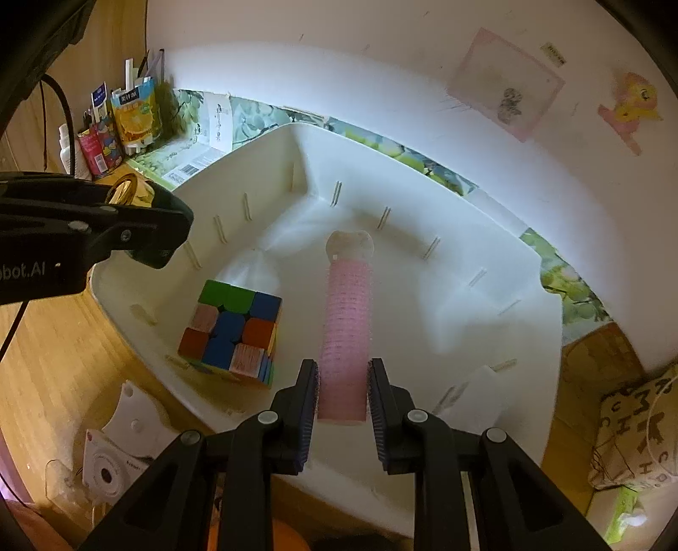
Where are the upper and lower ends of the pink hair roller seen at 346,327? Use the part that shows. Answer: 352,230 and 340,423
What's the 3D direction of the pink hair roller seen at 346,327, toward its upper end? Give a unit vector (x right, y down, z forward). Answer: [0.07, -0.81, 0.58]
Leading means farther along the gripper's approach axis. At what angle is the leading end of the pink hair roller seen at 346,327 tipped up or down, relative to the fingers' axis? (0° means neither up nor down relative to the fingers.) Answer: up by 45°
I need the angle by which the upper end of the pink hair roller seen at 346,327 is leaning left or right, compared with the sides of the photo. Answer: right by 3°
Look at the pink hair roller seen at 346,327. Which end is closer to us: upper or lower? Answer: the lower end
